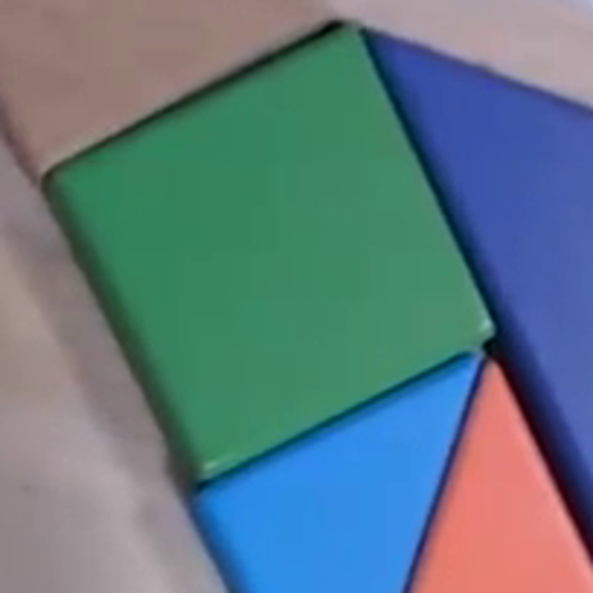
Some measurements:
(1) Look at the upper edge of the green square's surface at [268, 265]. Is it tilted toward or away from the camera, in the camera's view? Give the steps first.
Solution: Normal (right, down, forward): x=0.15, y=-0.20, z=-0.97
Result: Away from the camera.
